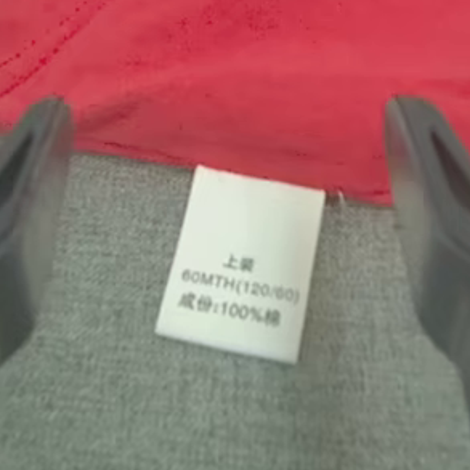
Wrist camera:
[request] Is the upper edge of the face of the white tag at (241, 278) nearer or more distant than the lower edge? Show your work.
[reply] Normal (right, down, forward): (0.08, -0.42, -0.90)
Result: More distant.
